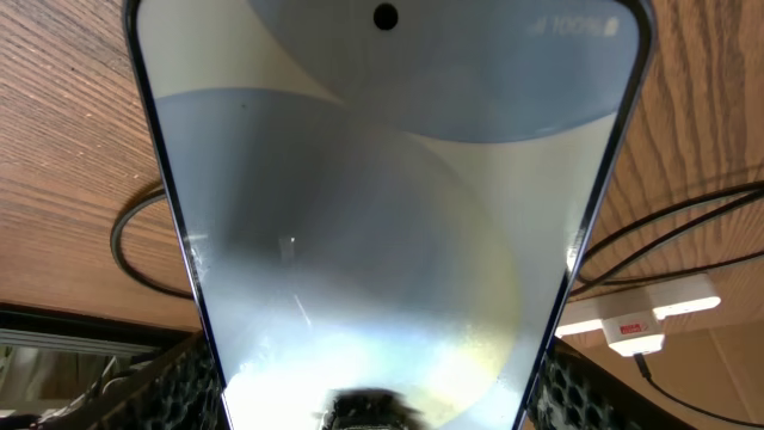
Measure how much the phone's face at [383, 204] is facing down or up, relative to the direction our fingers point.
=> 2 degrees down.
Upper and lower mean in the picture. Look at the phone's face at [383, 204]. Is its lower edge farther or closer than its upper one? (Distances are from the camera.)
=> Farther.
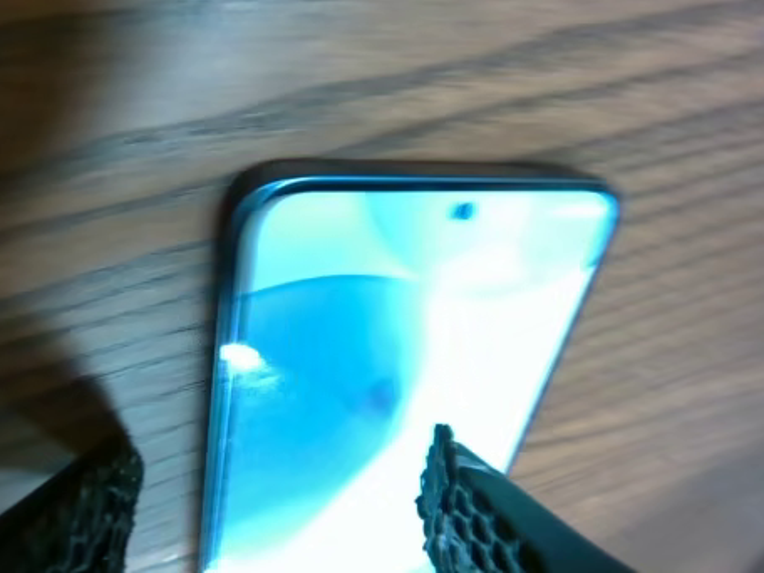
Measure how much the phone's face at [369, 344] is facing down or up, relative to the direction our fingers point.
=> 5 degrees down.
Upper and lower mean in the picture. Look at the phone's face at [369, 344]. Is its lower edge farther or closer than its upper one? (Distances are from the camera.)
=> Farther.
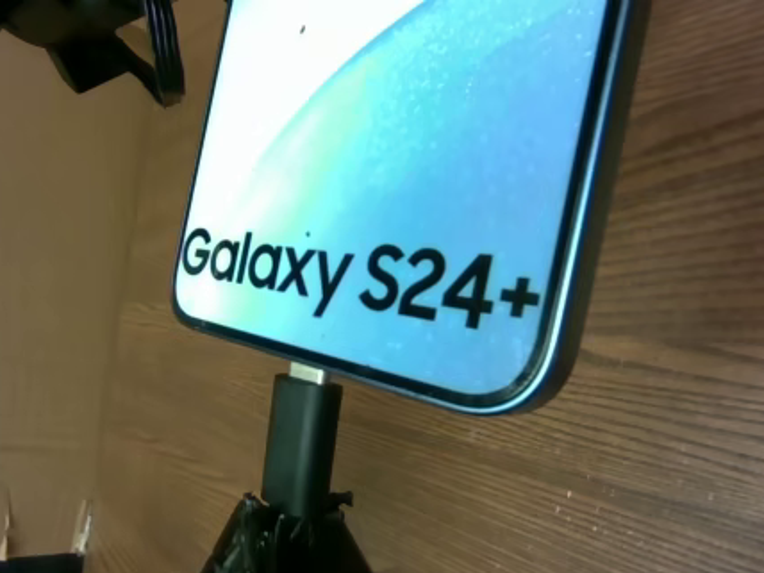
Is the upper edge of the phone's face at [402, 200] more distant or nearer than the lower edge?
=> More distant.
